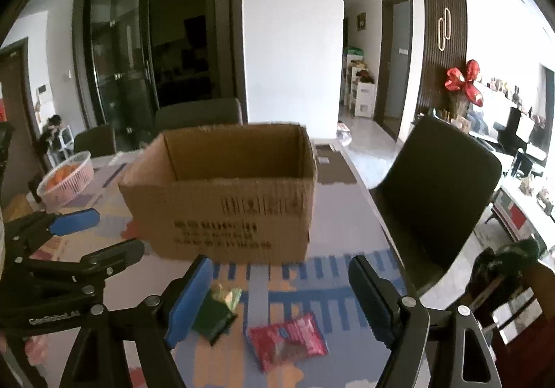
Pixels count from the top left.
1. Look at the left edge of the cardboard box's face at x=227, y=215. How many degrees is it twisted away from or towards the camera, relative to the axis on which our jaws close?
1 degree away
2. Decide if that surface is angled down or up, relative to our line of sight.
down
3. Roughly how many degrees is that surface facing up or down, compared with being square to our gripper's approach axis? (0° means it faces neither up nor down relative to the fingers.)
27 degrees down
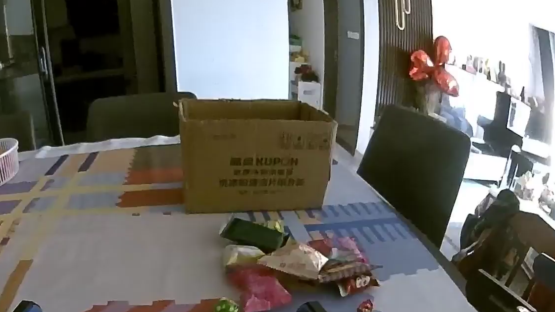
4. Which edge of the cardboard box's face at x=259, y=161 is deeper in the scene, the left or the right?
right
